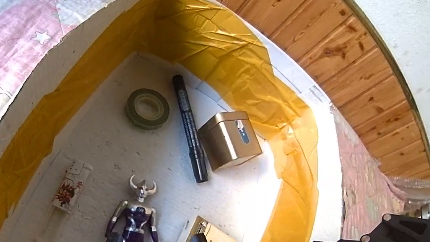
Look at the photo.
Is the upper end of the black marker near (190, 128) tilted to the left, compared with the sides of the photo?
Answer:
Yes.
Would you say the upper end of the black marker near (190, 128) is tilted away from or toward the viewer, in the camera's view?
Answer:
Away.
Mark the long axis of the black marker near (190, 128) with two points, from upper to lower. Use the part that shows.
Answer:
(176, 75) and (203, 182)
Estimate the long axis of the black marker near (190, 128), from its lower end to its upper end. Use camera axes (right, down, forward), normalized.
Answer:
x=-0.25, y=-0.88, z=0.40
